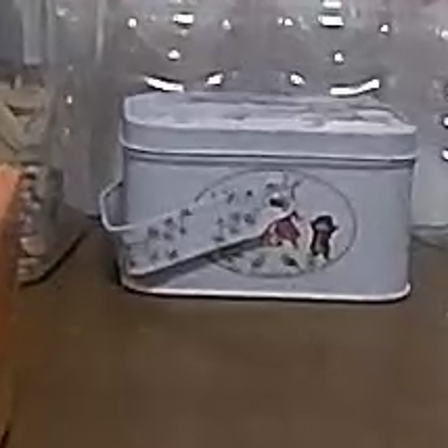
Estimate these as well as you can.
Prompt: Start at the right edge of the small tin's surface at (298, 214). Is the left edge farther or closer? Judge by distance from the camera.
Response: closer

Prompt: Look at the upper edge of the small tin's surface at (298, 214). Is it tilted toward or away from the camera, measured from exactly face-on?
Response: toward

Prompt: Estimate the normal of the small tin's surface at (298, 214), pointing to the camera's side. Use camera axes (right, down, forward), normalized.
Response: (0.10, 0.17, -0.98)

